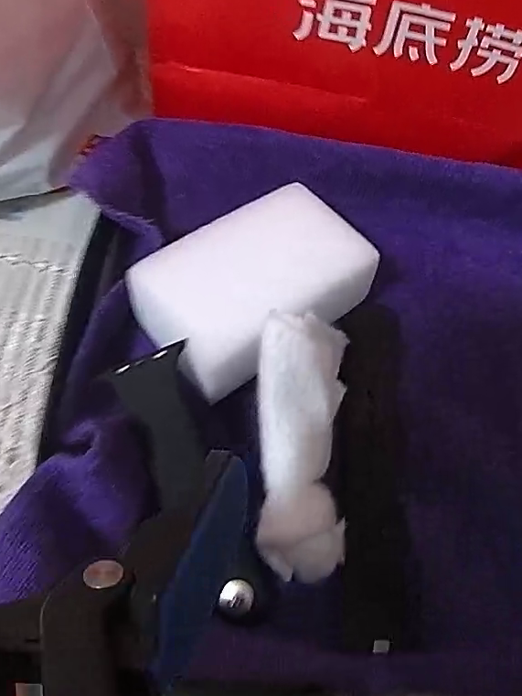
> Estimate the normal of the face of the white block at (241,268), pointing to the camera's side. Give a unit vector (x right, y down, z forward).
x=0.06, y=-0.50, z=-0.86
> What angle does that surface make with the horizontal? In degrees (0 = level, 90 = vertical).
3°
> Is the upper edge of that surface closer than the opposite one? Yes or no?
No
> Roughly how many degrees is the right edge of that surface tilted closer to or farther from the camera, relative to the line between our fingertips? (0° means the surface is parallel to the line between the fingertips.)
13° farther
